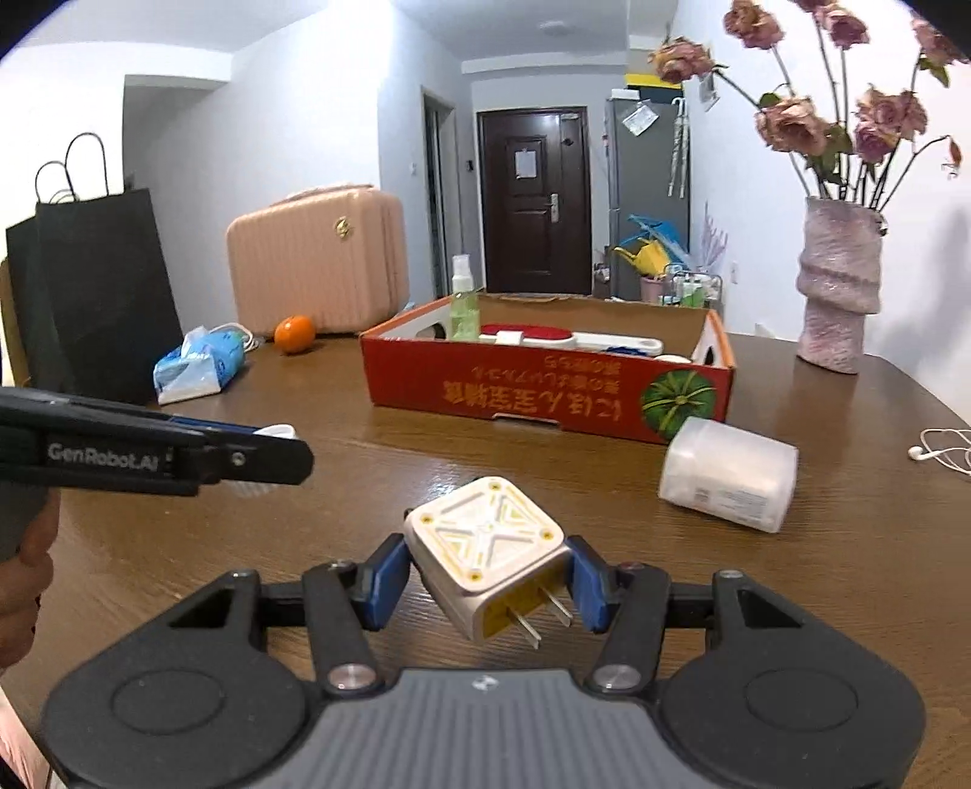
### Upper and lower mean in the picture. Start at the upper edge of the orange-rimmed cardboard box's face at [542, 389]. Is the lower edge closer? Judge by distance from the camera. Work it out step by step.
Normal (right, down, forward): [-0.37, 0.42, -0.83]
Result: no

